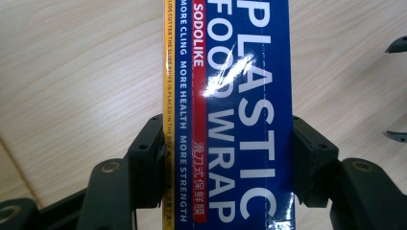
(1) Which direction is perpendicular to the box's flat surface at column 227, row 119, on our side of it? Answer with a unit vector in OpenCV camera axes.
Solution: [0.06, -0.08, -0.99]
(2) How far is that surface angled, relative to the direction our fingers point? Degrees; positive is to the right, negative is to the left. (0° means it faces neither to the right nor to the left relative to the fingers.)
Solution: 4
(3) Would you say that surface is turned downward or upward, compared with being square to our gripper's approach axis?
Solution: Up.
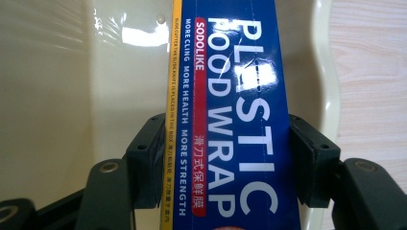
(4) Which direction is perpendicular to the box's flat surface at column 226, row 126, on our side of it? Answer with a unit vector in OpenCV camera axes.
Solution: [0.07, -0.22, -0.97]
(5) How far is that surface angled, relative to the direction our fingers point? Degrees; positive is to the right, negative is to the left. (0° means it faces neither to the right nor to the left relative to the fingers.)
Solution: 5
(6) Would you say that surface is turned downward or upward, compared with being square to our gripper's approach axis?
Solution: Up.
